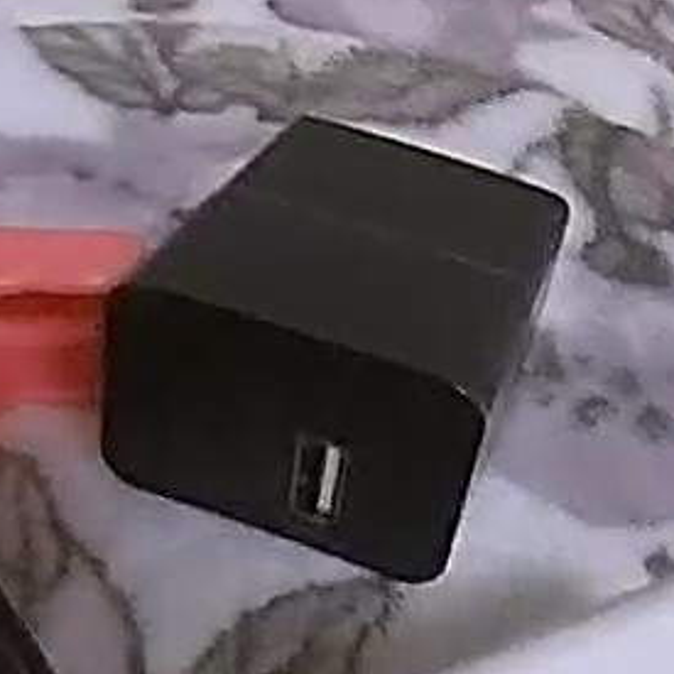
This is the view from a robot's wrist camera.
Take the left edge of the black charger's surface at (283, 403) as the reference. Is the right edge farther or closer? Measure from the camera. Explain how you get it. Normal (right, down, forward): x=-0.33, y=0.49, z=-0.81
Result: Closer
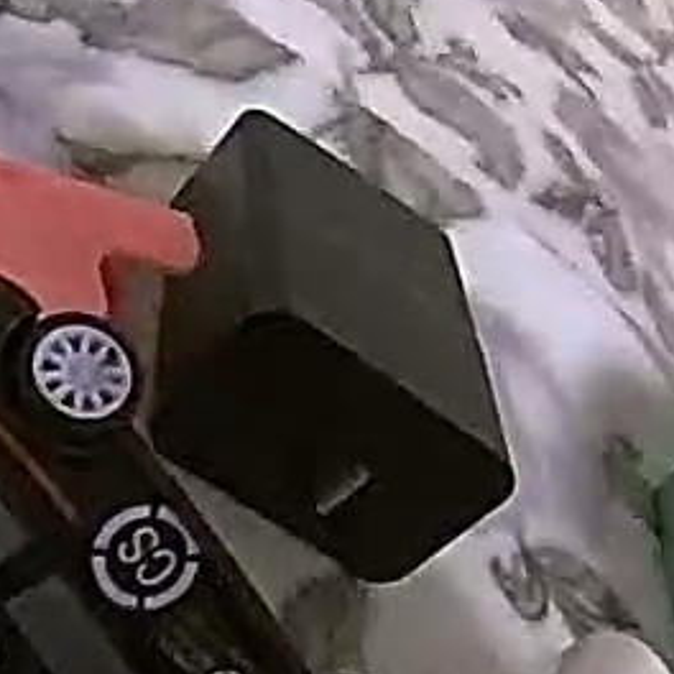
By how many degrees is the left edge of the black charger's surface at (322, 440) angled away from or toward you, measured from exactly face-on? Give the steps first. Normal (right, down, forward): x=0.06, y=0.61, z=-0.79
Result: Toward by 3°
